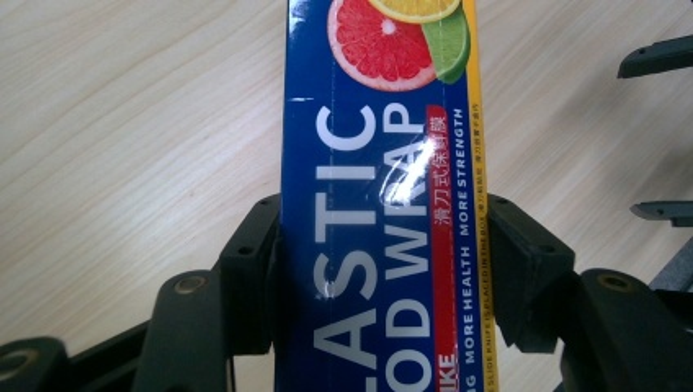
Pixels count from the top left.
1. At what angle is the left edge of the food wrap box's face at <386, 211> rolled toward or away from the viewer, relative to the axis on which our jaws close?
2 degrees toward.
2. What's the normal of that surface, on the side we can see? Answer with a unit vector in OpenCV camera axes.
(0.03, -0.18, -0.98)
